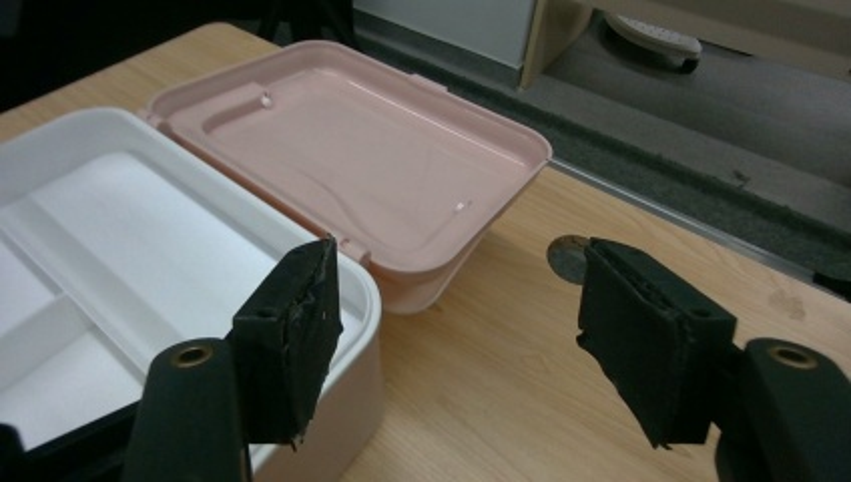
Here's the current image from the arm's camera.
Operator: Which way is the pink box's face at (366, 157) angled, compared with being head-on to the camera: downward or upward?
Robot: Upward.
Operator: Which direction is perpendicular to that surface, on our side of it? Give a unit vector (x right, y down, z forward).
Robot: [0.07, -0.66, -0.75]
